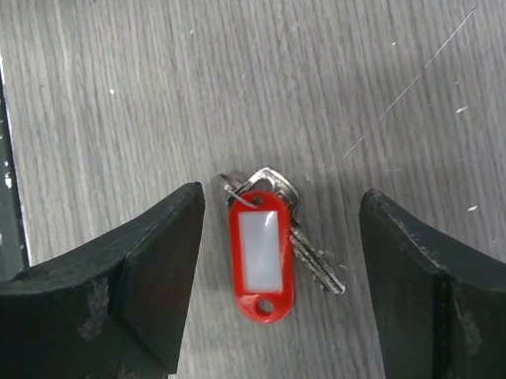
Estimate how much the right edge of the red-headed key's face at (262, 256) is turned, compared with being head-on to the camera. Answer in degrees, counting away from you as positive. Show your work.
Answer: Normal (right, down, forward): (-0.19, 0.13, -0.97)
Result: -10
